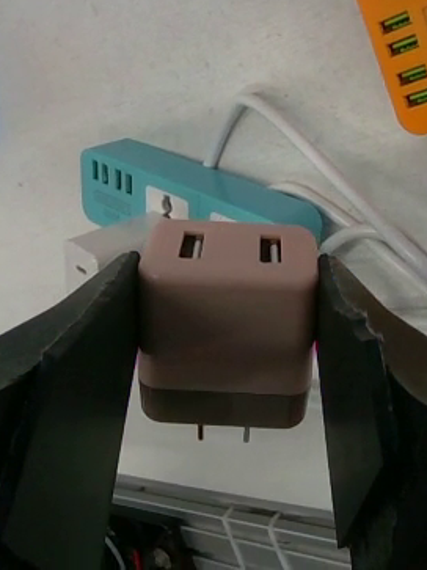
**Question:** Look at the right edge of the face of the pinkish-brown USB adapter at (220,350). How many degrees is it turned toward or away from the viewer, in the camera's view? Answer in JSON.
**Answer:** {"direction": "toward", "degrees": 6}

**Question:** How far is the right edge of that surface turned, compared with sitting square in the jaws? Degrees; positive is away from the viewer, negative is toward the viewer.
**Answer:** -2

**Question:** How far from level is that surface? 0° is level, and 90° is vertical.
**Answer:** 32°

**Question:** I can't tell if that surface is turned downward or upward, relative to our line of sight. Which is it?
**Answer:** down

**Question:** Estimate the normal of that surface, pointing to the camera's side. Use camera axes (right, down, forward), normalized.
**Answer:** x=-0.09, y=0.51, z=-0.85

